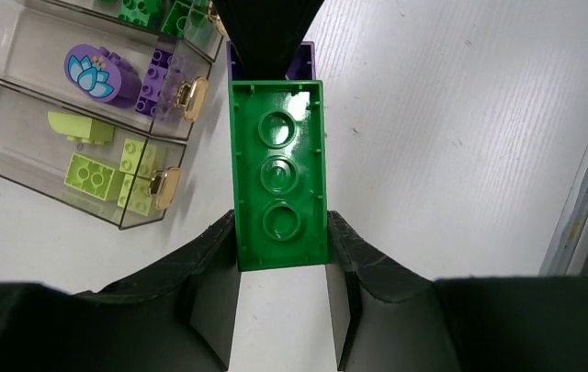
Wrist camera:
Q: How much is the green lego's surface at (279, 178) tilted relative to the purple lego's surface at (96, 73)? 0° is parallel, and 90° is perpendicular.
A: 17 degrees
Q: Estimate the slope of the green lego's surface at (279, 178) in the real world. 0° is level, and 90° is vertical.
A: 18 degrees
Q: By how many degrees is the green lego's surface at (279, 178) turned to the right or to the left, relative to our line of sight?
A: 6 degrees right
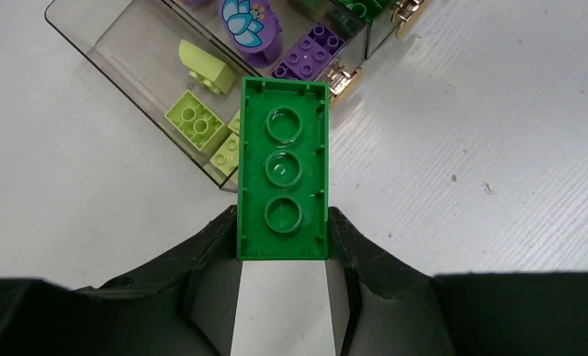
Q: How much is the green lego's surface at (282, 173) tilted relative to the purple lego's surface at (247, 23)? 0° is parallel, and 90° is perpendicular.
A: 18 degrees
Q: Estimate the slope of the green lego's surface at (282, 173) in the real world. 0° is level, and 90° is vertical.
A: 19 degrees
